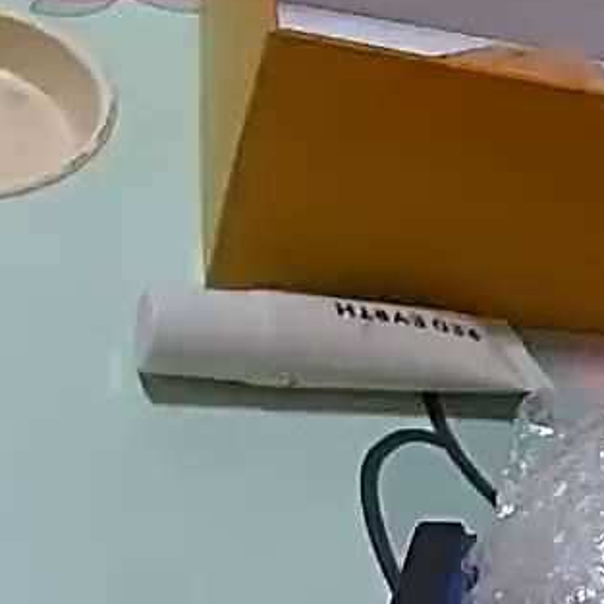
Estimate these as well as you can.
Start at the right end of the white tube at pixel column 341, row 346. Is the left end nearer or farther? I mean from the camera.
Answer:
Nearer.
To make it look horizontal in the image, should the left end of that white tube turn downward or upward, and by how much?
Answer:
Turn it down by 4 degrees.
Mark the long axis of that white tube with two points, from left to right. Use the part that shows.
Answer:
column 135, row 330 and column 548, row 360
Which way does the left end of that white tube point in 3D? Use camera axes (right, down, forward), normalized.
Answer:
x=-0.96, y=-0.08, z=-0.27
